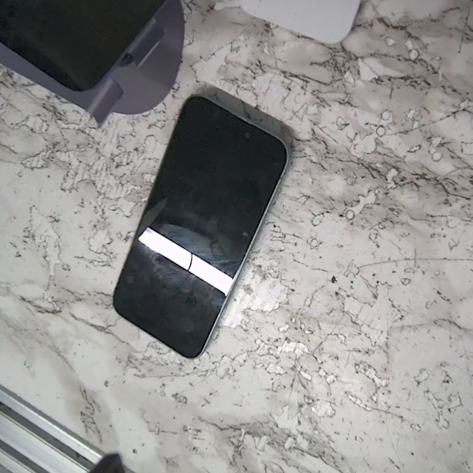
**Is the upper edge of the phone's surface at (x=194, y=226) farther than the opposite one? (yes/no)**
no

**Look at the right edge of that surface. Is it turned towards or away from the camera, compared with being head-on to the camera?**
towards the camera

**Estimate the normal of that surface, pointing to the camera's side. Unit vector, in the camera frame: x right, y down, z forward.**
x=-0.33, y=0.19, z=-0.92

